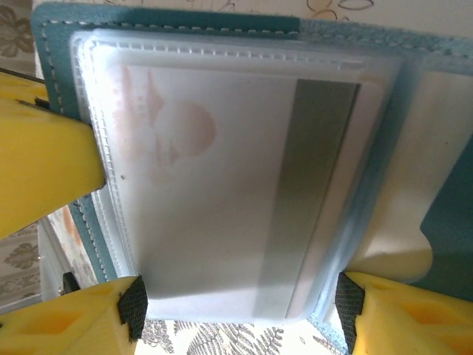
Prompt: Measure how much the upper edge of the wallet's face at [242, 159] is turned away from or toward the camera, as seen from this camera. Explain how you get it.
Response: Normal (right, down, forward): x=-0.02, y=0.52, z=-0.85
Result: Toward the camera by 28°.

